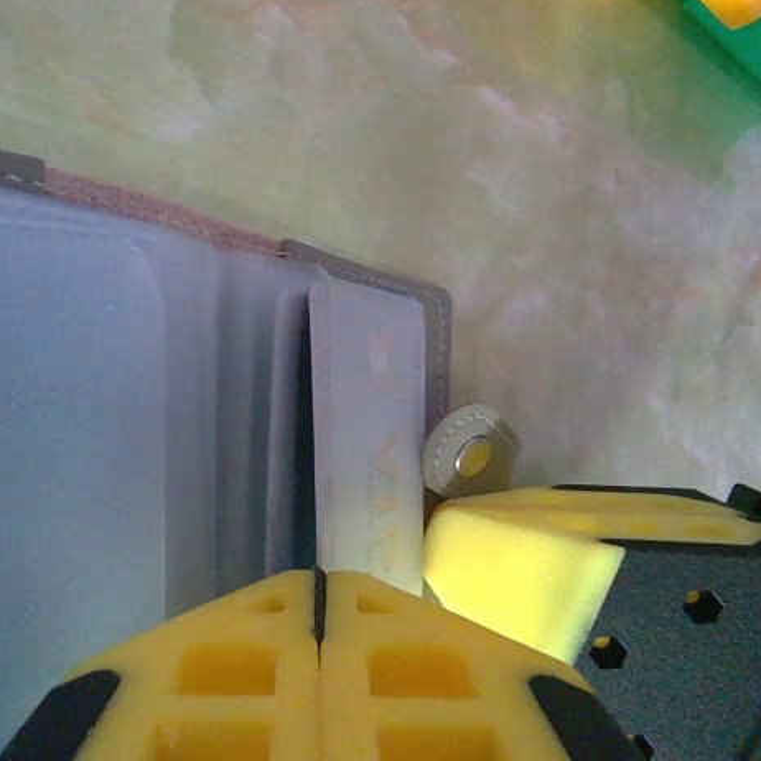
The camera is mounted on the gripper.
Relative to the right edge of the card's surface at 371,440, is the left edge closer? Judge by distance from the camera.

yes

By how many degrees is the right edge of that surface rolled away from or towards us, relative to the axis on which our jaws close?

43° away

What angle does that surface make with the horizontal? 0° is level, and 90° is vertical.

8°

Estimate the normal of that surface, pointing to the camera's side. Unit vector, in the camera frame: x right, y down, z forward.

[0.74, -0.04, -0.67]

